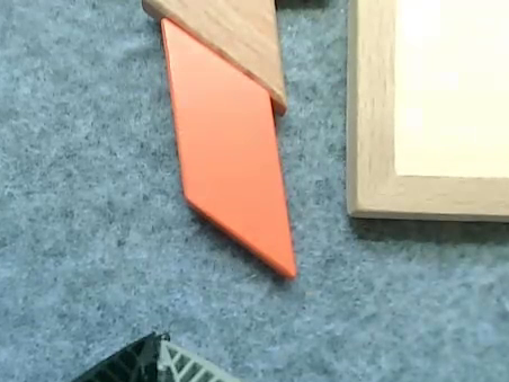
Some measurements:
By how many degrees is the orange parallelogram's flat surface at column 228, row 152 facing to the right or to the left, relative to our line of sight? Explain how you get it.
Normal (right, down, forward): (0.11, -0.22, -0.97)
Result: To the right by 3°.

